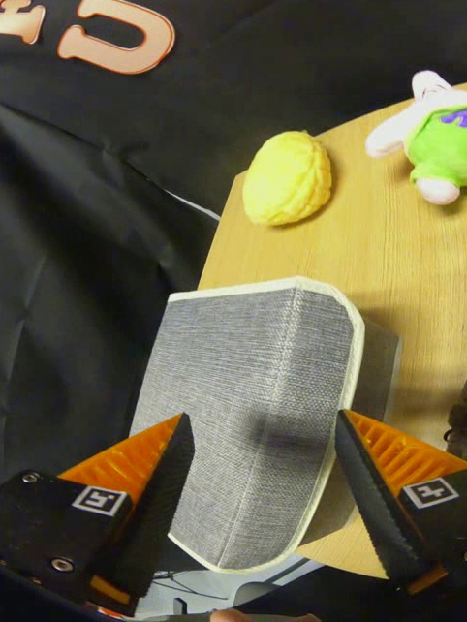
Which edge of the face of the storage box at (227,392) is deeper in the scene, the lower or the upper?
upper
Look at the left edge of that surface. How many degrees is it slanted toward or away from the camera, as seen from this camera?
53° away
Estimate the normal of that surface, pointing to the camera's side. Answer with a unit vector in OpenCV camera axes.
[-0.78, -0.29, -0.55]
